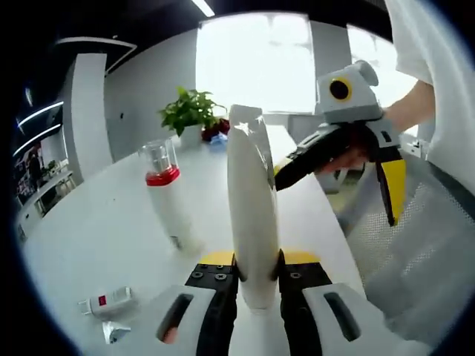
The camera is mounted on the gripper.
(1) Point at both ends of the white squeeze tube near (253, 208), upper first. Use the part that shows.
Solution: (245, 104) and (261, 310)
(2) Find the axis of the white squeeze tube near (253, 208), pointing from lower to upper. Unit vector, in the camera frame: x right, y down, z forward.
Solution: x=-0.09, y=-0.99, z=-0.15
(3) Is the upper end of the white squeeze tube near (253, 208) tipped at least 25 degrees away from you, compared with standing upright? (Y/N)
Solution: N
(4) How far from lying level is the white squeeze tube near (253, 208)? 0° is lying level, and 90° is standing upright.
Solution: 74 degrees
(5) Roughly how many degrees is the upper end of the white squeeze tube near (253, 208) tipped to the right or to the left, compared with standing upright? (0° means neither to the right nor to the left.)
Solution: 2 degrees to the left
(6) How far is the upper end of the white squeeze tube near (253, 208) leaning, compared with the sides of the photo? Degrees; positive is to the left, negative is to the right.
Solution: 4
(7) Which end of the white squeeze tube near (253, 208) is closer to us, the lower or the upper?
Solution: the upper end
